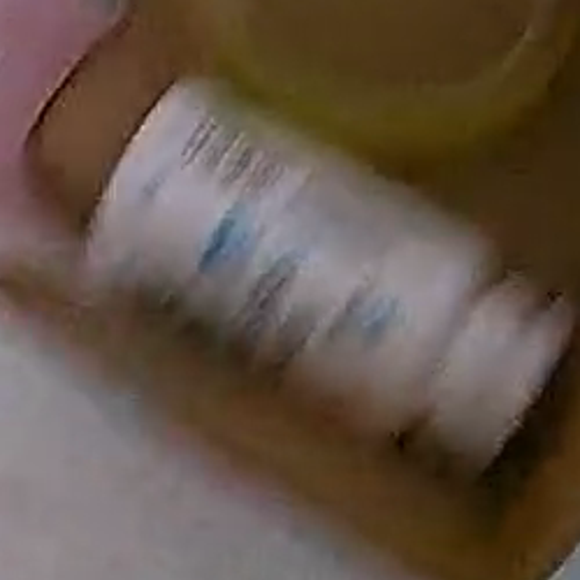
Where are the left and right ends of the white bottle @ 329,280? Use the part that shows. 123,151 and 530,415
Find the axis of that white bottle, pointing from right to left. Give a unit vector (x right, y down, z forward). [-0.85, -0.53, 0.06]
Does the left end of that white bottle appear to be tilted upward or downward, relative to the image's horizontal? Upward.
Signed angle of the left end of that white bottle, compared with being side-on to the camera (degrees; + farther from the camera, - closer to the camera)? 3
